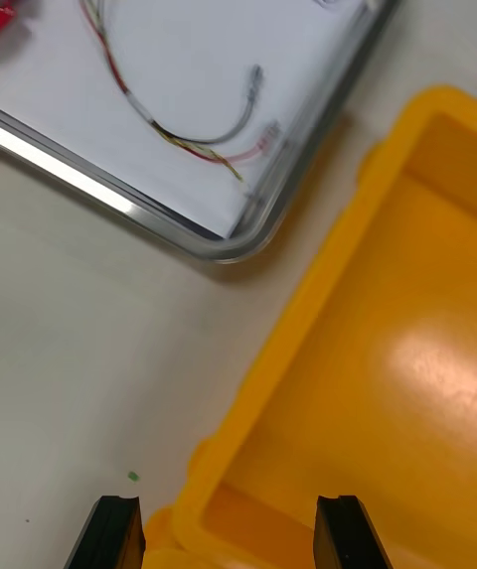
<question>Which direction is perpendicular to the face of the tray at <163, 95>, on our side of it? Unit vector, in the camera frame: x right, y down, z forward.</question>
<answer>x=0.09, y=-0.04, z=-1.00</answer>
